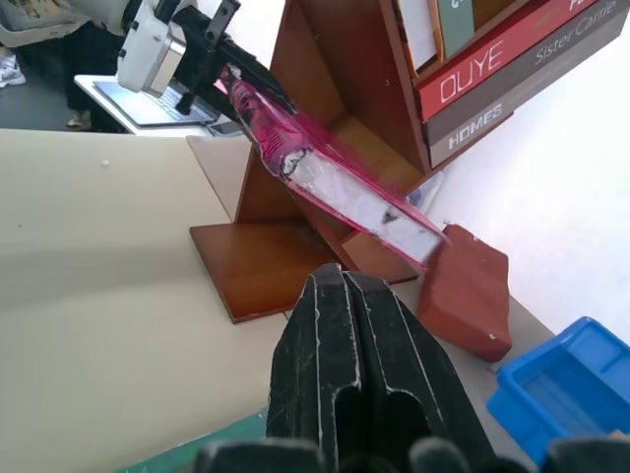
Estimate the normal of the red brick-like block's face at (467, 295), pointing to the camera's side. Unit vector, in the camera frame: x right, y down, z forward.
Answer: (0.36, -0.75, -0.55)
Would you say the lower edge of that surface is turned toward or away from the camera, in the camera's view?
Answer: toward
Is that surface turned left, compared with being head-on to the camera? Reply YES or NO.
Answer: NO
